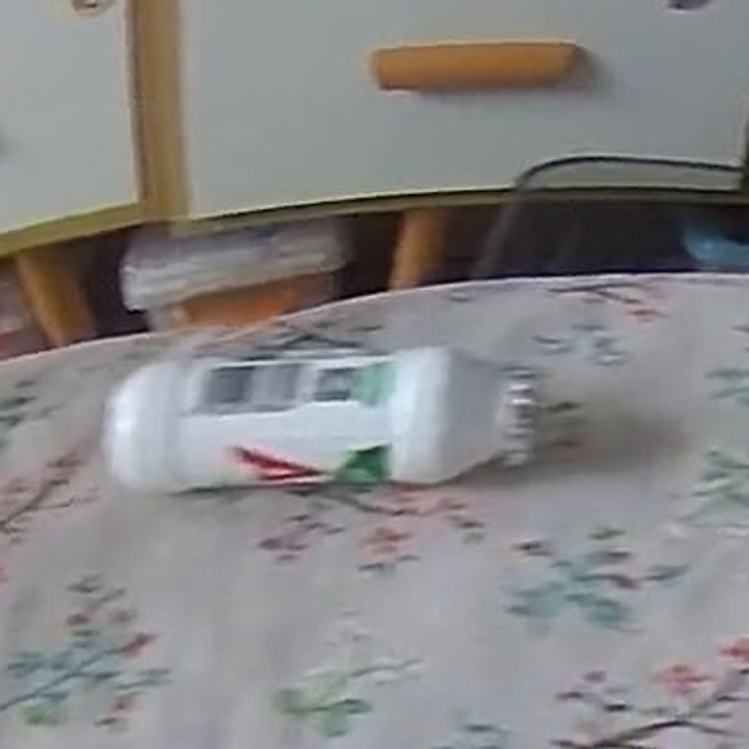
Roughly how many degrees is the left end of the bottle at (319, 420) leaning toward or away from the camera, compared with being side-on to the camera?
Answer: away by 12°
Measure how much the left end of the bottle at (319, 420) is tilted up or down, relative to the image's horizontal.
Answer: down by 2°
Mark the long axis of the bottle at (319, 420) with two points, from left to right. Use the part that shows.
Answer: (106, 434) and (535, 419)
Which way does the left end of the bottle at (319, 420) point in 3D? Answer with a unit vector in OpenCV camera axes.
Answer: [-0.99, -0.04, 0.15]
